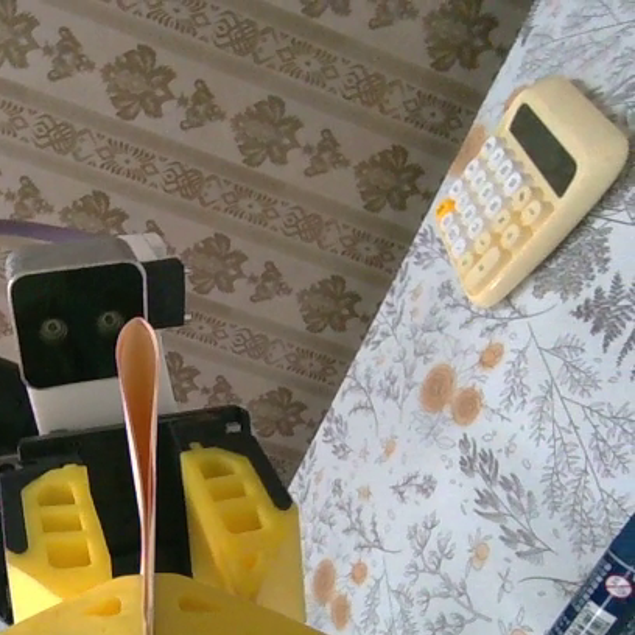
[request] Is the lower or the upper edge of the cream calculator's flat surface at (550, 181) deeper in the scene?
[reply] Upper.
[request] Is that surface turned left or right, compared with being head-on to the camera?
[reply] Left.
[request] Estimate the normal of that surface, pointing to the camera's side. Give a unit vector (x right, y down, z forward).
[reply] x=-0.85, y=-0.31, z=-0.42
